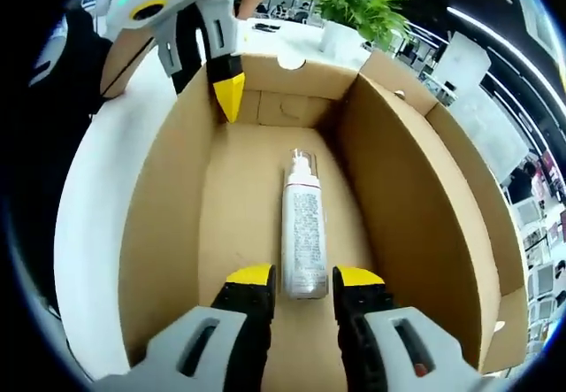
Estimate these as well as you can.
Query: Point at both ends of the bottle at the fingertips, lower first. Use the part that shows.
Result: 305,298 and 301,149
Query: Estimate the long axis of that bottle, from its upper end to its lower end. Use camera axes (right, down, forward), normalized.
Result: x=-0.03, y=0.85, z=-0.52
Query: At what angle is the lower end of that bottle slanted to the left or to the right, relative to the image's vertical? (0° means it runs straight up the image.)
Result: 2° right
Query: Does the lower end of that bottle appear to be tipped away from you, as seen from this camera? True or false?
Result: False
